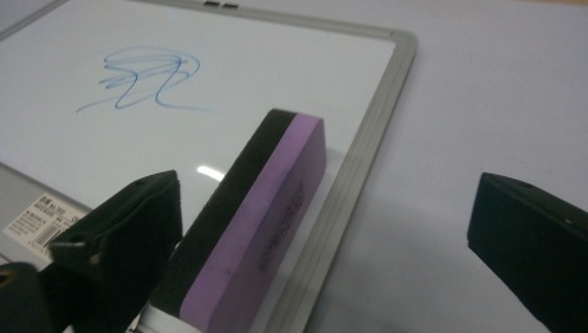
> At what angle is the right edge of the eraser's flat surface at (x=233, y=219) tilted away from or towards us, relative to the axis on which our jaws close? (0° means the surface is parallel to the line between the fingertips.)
6° towards us
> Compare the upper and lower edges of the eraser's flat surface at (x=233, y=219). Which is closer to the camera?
the lower edge
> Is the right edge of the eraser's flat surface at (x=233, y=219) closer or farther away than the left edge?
closer
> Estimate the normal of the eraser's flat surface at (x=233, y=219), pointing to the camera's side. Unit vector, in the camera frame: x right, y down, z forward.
(-0.10, -0.57, -0.82)
